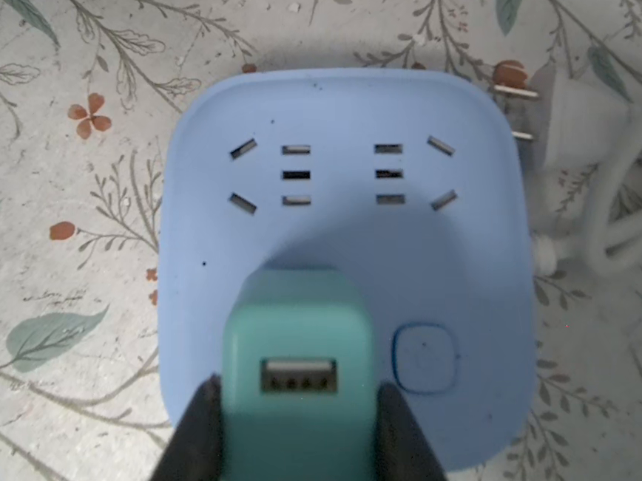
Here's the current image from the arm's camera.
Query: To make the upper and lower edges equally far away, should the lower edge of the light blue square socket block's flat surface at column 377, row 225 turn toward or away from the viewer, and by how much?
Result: 0°
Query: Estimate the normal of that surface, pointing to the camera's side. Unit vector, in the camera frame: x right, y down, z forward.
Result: x=0.03, y=0.02, z=-1.00
